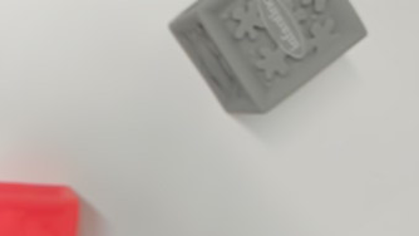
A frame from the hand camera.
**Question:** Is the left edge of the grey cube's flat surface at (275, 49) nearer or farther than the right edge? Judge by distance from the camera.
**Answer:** nearer

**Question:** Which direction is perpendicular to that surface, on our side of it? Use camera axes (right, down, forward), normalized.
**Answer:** [0.28, -0.05, -0.96]

